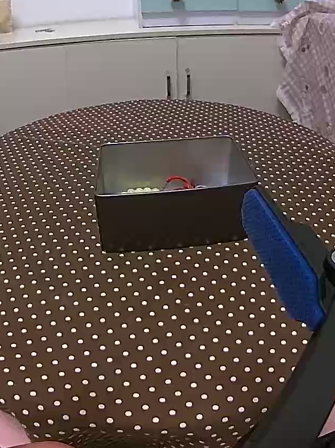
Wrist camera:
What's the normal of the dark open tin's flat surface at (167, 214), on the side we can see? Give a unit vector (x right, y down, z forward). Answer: x=0.12, y=0.65, z=-0.75
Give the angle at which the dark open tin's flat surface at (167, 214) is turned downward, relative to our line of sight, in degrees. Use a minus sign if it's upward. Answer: 39
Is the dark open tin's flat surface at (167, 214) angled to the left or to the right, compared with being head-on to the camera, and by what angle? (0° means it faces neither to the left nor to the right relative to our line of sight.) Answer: Right by 9°.
